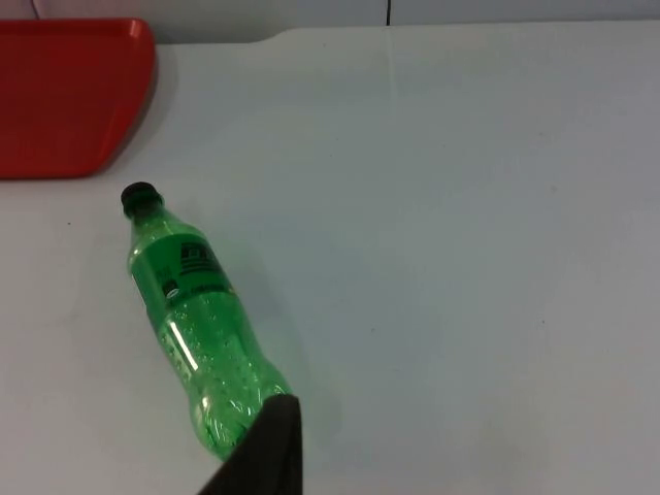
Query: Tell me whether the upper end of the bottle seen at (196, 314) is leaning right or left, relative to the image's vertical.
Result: Left.
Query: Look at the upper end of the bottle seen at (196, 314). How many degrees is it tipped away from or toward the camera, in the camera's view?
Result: Away from the camera by 39 degrees.
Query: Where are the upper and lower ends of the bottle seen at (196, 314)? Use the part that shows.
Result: (137, 182) and (253, 445)
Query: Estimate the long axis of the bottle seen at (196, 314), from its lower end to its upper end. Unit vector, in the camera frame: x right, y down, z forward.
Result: (-0.44, -0.67, 0.60)
